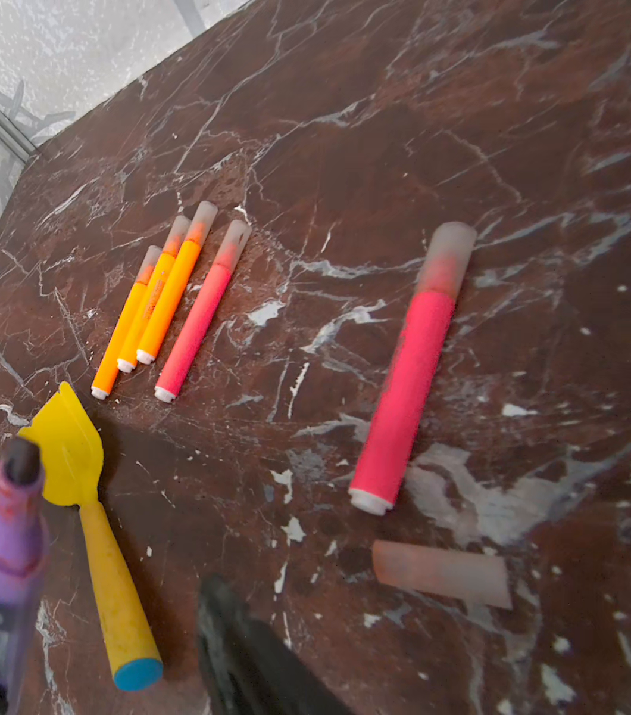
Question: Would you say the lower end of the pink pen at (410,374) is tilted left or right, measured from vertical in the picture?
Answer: left

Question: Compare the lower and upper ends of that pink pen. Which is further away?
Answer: upper

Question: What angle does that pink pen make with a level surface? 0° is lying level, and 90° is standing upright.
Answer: 0 degrees

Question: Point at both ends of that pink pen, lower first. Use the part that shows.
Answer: (368,512) and (457,222)

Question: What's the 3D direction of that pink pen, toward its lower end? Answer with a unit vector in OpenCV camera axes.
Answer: (-0.27, 0.88, -0.38)

